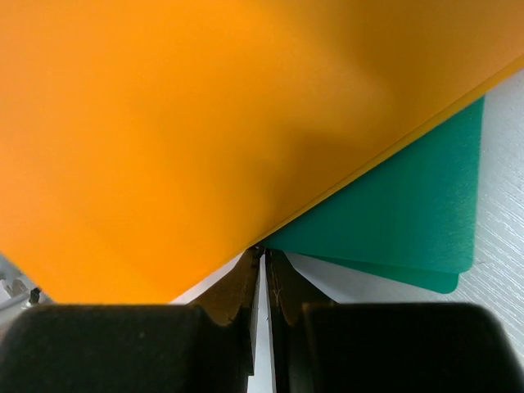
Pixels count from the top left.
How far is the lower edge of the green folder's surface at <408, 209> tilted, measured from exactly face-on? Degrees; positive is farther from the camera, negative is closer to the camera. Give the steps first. Normal (right, down, forward): x=-0.43, y=0.30, z=-0.85
Result: 20
